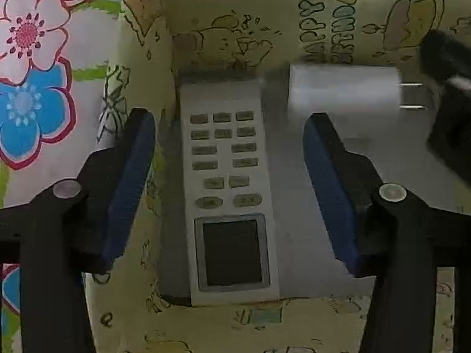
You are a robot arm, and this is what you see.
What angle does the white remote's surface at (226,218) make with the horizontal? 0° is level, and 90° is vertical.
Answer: 2°
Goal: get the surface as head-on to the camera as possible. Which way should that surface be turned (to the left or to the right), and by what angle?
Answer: Turn it left by 1°
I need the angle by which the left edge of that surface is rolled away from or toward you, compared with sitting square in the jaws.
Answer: 0°
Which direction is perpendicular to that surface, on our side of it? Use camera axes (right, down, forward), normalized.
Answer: [0.03, -0.09, -1.00]
